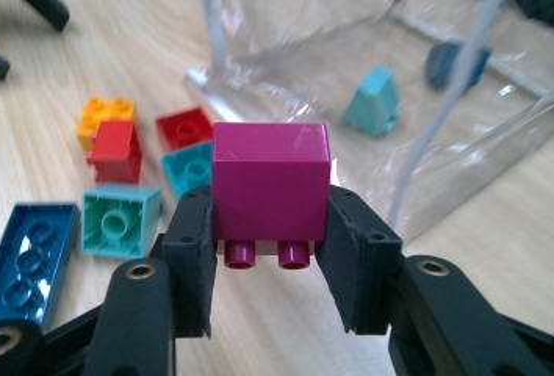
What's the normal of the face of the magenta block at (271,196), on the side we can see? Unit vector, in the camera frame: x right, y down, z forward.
[0.08, 0.20, -0.98]

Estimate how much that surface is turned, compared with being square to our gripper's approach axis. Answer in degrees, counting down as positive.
-7

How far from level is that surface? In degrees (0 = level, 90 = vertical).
49°.

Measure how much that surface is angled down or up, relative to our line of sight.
13° down.

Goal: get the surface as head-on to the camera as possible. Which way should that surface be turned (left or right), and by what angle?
Turn it 4° left.

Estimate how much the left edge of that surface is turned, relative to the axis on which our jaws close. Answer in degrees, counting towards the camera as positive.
-2

